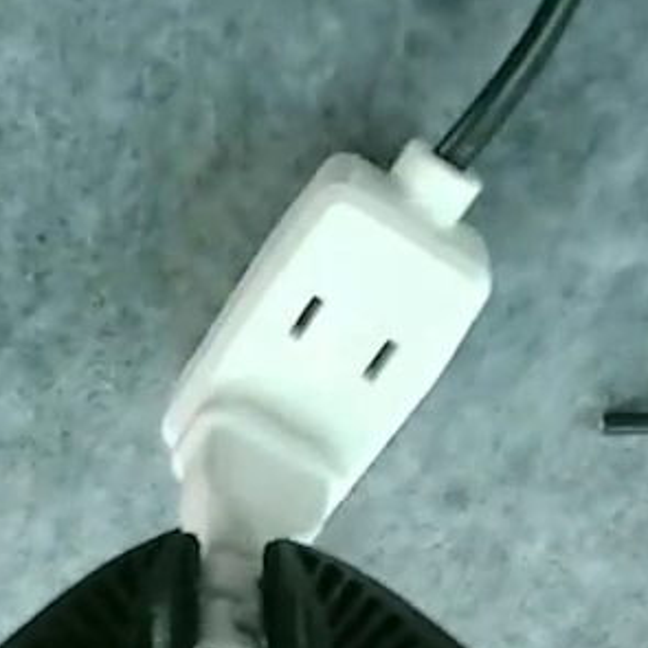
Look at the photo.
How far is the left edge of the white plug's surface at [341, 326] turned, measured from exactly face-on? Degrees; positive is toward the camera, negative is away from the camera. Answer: -8
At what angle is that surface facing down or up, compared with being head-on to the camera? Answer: 20 degrees down
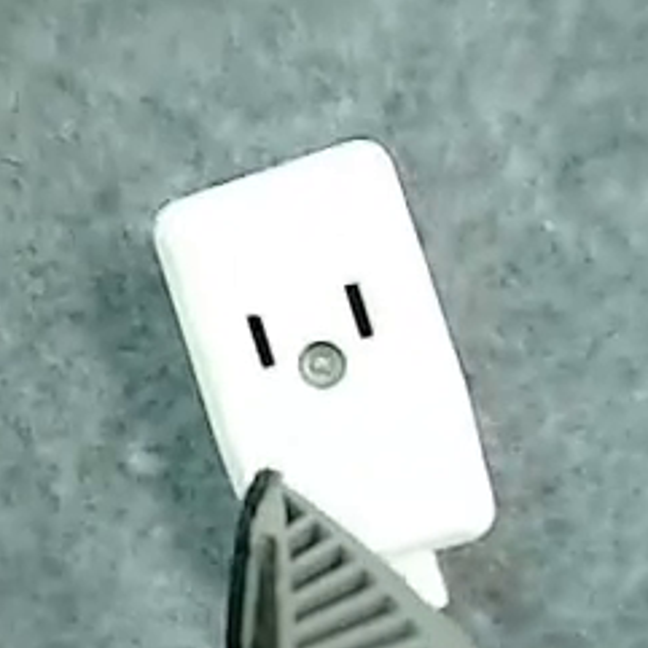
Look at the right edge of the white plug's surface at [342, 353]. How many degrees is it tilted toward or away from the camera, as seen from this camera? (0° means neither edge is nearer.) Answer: 2 degrees toward the camera
